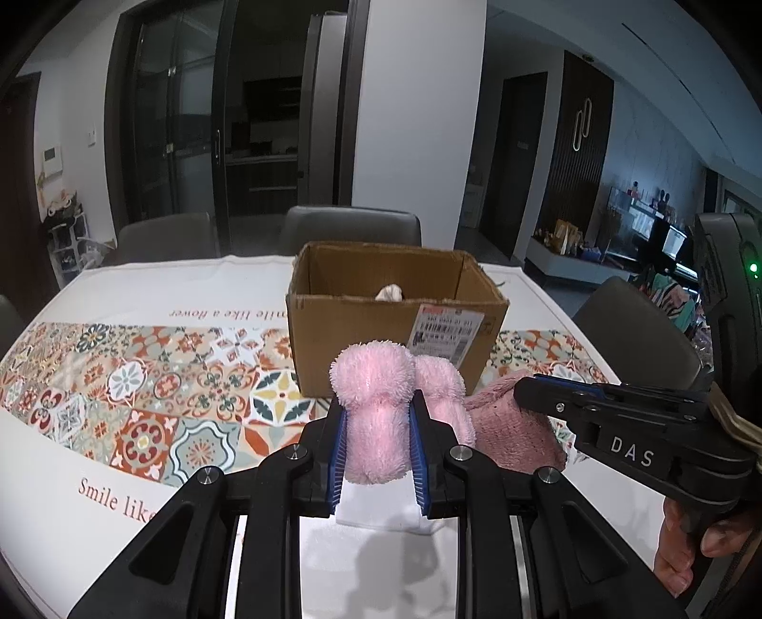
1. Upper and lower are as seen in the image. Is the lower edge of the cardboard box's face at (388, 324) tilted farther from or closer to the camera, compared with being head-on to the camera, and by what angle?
37° farther from the camera
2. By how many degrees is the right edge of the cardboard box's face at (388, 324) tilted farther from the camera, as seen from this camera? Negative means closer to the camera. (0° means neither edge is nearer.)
7
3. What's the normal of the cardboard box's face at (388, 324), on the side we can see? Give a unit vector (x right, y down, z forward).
(0.08, 0.56, -0.82)
